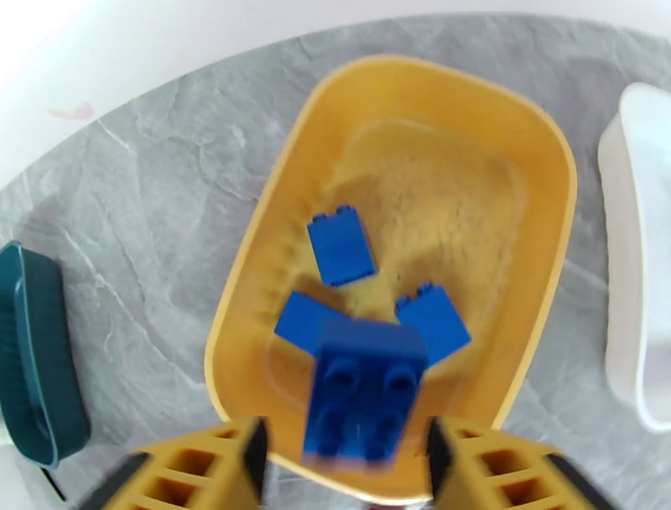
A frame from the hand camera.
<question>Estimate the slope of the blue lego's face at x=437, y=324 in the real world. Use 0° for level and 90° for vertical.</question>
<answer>0 degrees</answer>
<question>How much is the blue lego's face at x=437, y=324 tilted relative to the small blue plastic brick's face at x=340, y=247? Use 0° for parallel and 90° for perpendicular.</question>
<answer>1 degree</answer>
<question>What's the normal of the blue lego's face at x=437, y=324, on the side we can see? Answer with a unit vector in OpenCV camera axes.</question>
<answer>[-0.19, -0.14, -0.97]</answer>
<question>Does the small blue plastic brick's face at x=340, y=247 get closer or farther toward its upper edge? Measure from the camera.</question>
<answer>farther</answer>
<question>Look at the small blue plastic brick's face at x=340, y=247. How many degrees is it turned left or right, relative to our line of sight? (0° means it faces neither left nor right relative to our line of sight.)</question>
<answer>left by 12 degrees</answer>
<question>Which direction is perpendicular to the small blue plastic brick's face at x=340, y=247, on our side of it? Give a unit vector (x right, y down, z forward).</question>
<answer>[-0.21, -0.15, -0.97]</answer>
